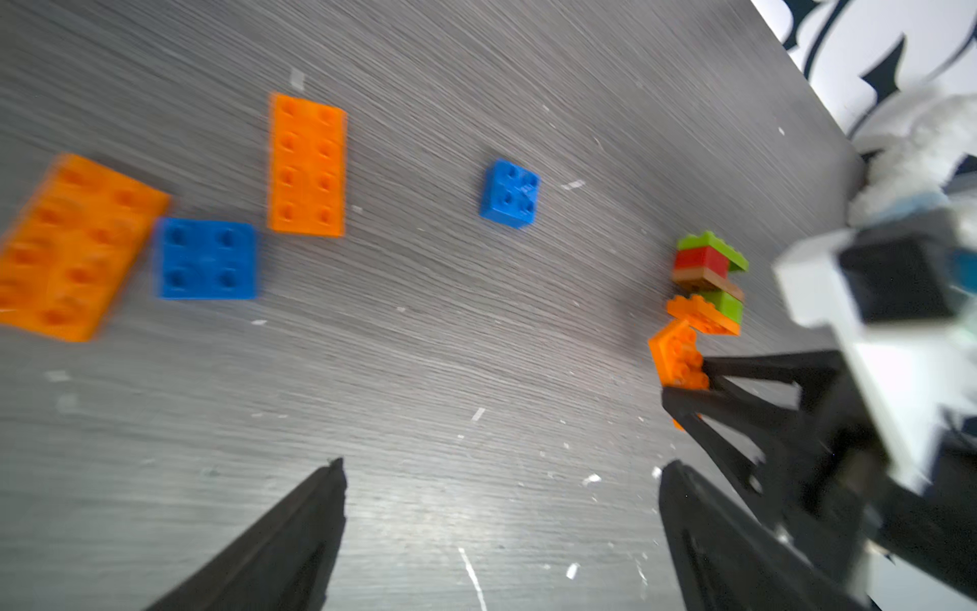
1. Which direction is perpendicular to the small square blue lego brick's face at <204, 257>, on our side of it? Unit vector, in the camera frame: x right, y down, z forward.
(0.50, 0.01, -0.86)
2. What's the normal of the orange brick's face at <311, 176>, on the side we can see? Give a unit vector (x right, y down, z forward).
(0.47, -0.02, -0.88)
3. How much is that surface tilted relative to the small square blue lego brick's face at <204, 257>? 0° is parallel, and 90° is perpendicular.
3 degrees.
